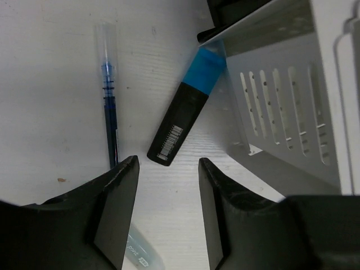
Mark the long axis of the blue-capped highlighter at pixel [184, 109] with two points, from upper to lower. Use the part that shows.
[213, 52] and [157, 162]
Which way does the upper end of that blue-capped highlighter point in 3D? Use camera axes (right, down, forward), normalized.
(0.45, -0.88, -0.16)
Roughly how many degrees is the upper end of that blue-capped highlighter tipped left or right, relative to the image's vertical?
27° right
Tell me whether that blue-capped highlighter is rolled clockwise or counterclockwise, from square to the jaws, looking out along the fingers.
clockwise
